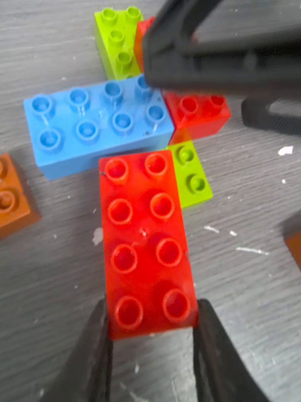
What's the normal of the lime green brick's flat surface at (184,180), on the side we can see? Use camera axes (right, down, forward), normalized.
[0.16, -0.07, -0.98]
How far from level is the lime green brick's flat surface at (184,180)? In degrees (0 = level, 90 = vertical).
10 degrees
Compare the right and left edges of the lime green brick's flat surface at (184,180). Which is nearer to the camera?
left
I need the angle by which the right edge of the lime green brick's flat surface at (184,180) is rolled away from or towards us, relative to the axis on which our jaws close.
away by 9 degrees
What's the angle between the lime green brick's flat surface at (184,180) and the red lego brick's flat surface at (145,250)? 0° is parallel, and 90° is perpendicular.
11 degrees
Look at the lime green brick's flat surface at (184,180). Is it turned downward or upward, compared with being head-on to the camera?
up
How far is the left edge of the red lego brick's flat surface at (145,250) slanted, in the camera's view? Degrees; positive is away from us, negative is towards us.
-1
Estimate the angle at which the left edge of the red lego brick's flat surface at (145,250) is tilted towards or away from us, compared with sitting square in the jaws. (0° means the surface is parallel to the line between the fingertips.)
towards by 2 degrees
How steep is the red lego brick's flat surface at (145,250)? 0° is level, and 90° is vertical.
8 degrees
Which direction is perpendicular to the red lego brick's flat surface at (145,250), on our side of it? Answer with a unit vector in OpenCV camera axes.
[0.04, -0.23, -0.97]
